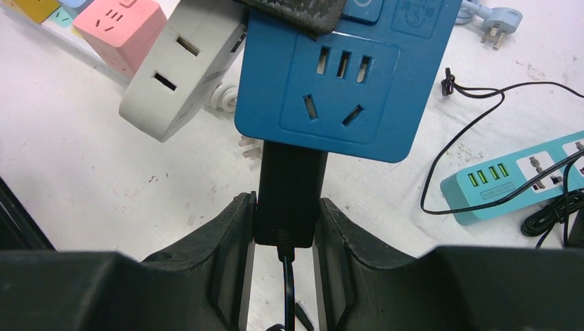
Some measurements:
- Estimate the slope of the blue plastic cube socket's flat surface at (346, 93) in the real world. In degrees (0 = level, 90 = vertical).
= 41 degrees
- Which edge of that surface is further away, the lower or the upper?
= lower
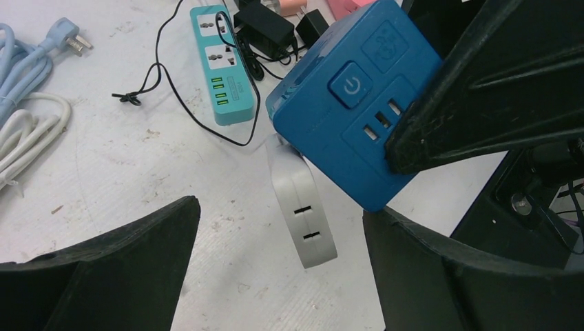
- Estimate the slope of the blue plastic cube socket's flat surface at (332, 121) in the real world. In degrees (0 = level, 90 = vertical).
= 36 degrees
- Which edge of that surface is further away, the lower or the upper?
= lower
